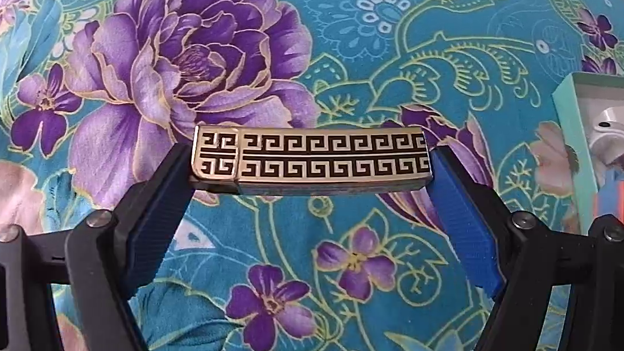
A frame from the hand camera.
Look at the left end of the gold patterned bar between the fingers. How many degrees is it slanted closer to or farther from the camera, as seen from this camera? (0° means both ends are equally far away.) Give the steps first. Ends: left (190, 159); right (431, 158)
Axis, right to left (right, down, forward): (-1.00, 0.01, -0.09)
Result: Closer to the camera by 5°.
